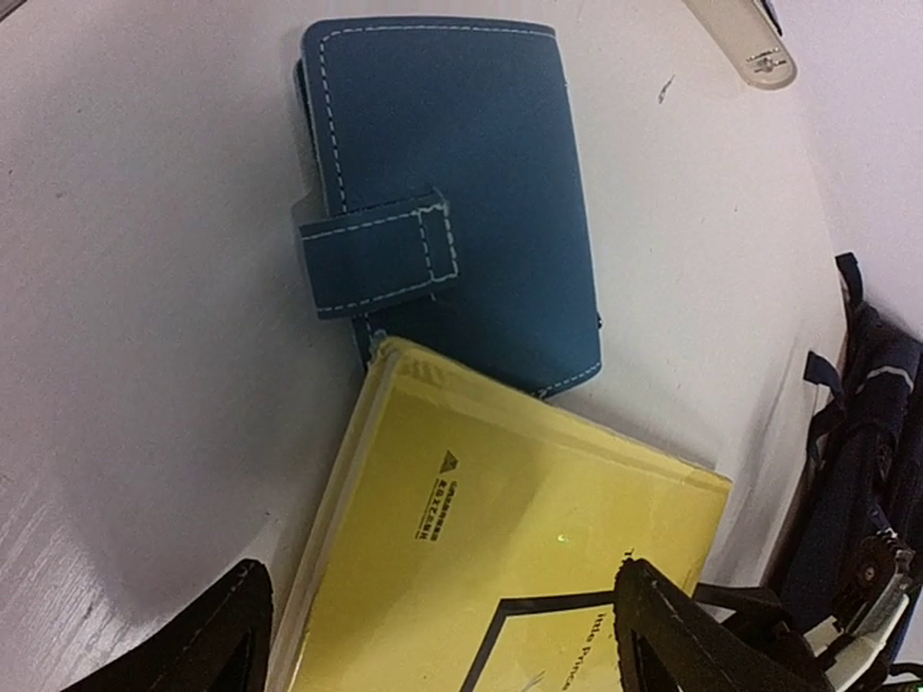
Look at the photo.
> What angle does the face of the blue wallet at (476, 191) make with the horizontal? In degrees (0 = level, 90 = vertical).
3 degrees
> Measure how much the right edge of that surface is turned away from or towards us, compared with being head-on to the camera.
35 degrees away from us
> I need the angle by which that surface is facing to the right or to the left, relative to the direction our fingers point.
33 degrees to the right
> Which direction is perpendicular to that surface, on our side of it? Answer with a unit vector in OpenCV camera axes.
[0.54, 0.13, -0.83]
